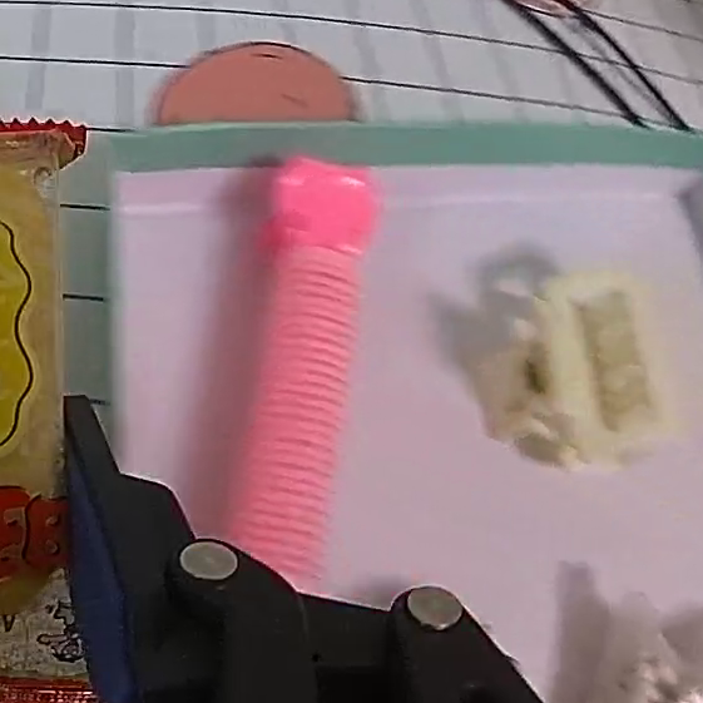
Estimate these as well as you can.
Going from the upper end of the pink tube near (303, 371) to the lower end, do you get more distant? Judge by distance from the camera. nope
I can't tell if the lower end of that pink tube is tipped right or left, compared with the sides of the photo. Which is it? left
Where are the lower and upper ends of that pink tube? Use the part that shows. (257, 579) and (329, 160)
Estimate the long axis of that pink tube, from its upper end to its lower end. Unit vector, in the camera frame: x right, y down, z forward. x=-0.11, y=0.91, z=-0.40
